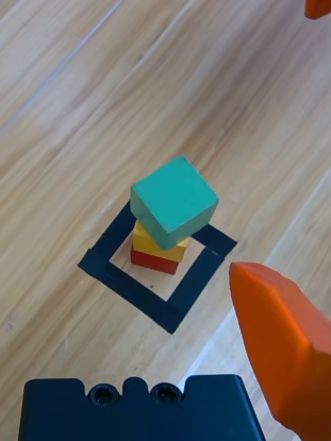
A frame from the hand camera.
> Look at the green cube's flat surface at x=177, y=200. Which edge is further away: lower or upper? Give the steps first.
Normal (right, down, forward): [0.07, -0.36, -0.93]
Result: Upper
